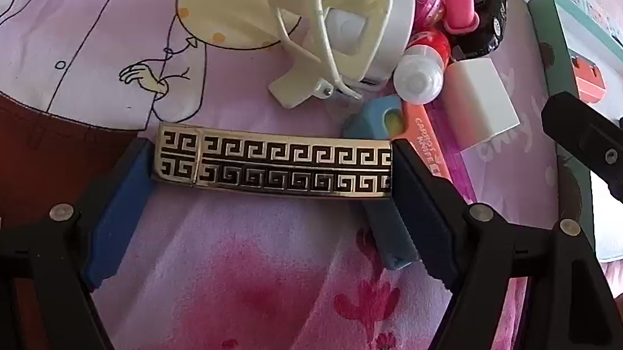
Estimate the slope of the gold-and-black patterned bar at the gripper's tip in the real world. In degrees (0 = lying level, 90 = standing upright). 17 deg
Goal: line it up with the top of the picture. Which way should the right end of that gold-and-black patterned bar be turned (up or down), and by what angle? turn it up by 5 deg
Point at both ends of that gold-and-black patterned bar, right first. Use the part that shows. 392,171 and 153,149
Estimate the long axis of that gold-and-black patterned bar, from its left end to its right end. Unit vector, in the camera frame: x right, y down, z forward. x=0.99, y=0.07, z=0.09
